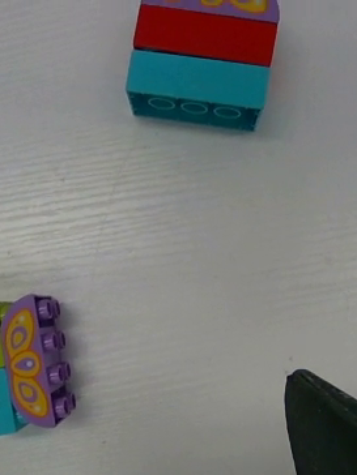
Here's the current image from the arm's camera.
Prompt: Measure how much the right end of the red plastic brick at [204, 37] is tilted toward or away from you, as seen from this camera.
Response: 1° toward

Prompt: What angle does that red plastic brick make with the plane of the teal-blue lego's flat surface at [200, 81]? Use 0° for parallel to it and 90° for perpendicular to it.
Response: 0°

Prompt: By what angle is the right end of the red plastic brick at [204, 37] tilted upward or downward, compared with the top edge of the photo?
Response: 5° down

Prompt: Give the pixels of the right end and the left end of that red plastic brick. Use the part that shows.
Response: [274, 44] and [134, 31]

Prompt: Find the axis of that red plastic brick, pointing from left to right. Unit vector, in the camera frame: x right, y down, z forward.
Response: x=0.99, y=0.11, z=-0.03

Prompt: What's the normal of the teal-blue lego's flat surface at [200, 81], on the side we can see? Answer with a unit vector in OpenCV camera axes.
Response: x=-0.02, y=-0.11, z=-0.99

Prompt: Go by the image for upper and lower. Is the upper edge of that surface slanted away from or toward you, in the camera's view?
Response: Away

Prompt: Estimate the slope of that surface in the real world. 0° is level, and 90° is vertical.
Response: 2°

